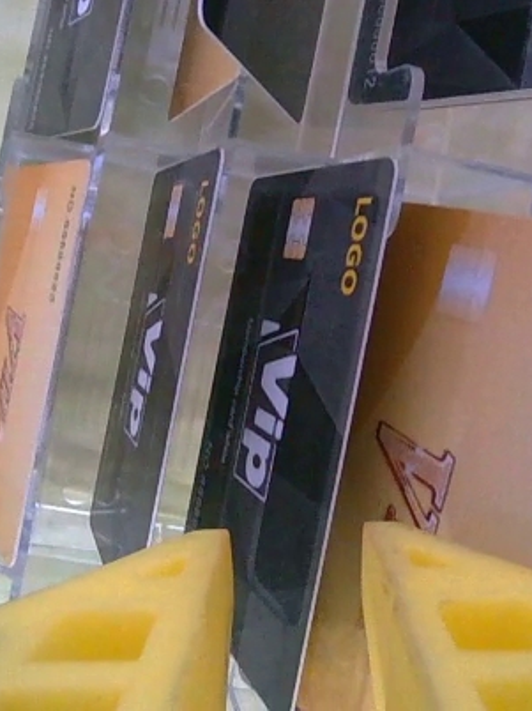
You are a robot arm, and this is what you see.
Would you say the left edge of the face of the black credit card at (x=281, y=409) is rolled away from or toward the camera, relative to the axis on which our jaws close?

away

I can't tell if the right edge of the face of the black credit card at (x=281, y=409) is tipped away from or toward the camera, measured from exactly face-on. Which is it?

toward

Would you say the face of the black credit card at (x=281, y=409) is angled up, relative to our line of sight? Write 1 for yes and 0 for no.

1

